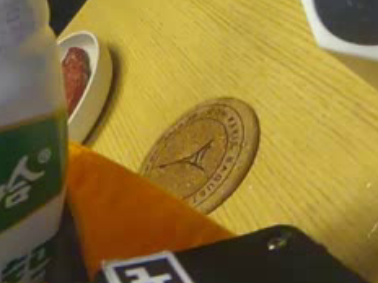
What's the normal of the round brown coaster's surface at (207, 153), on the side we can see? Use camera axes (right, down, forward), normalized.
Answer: (-0.68, -0.44, -0.58)
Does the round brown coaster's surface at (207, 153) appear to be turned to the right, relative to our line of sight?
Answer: no
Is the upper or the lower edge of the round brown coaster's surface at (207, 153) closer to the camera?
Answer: lower
